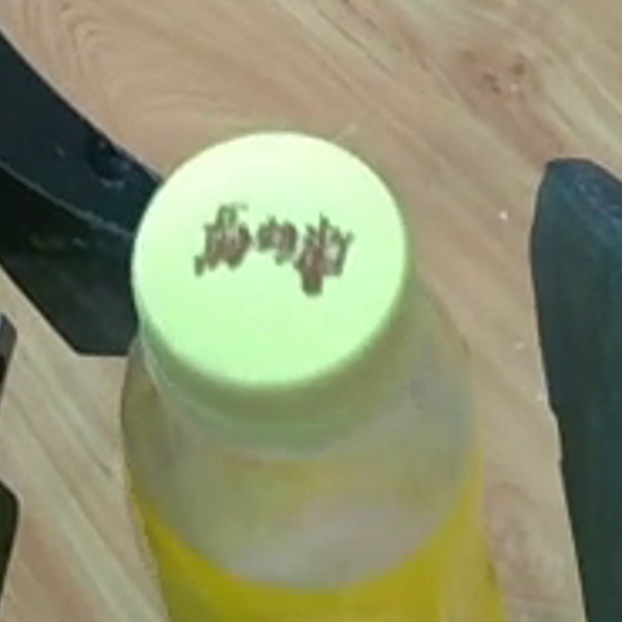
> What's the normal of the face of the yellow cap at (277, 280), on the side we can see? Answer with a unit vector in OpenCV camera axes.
(-0.11, -0.36, -0.92)
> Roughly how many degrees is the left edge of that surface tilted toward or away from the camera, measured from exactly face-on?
away from the camera by 8 degrees
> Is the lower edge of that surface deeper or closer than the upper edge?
closer
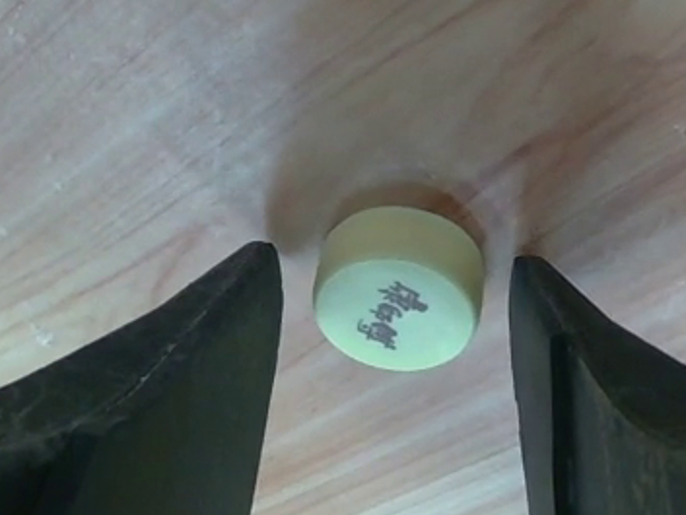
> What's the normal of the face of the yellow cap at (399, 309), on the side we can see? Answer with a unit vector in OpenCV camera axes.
(-0.19, 0.66, -0.73)
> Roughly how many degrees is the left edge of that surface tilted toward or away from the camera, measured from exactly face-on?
away from the camera by 11 degrees
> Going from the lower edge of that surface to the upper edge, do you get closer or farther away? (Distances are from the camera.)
closer
